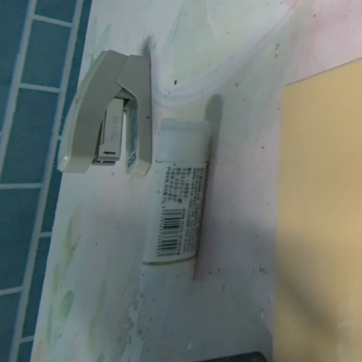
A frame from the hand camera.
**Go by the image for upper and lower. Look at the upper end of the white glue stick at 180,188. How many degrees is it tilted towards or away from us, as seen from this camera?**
3° towards

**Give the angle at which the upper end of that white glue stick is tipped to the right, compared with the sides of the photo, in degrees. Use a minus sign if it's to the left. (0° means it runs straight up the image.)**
7

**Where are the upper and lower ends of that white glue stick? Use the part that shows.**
188,119 and 171,262

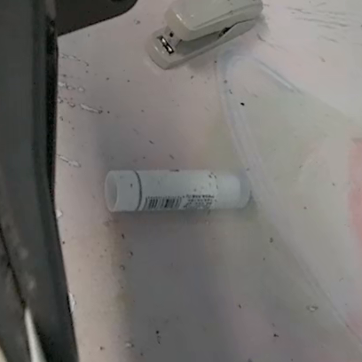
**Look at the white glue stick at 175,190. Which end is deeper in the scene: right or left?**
Right

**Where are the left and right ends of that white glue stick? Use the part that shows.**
105,191 and 249,190

